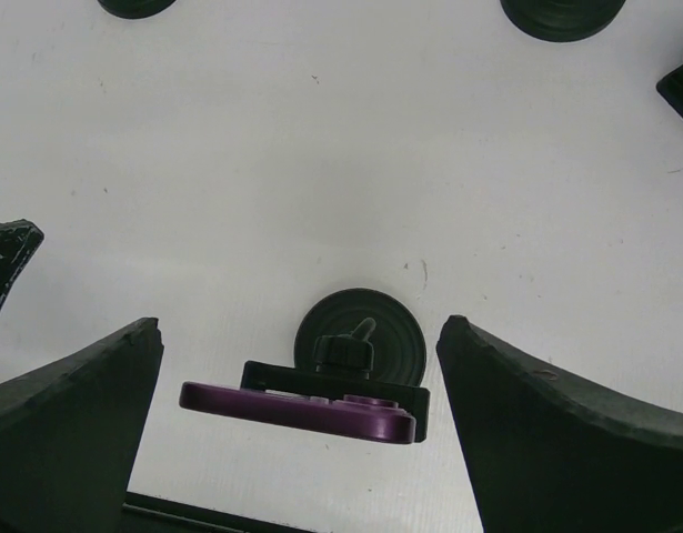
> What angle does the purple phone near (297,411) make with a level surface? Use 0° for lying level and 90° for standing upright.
9°
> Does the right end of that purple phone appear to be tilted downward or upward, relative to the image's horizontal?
Down
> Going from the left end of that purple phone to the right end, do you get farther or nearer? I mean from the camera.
Nearer
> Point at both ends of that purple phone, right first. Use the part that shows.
(415,430) and (180,392)
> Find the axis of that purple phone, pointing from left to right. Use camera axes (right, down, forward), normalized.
(0.97, 0.05, -0.25)
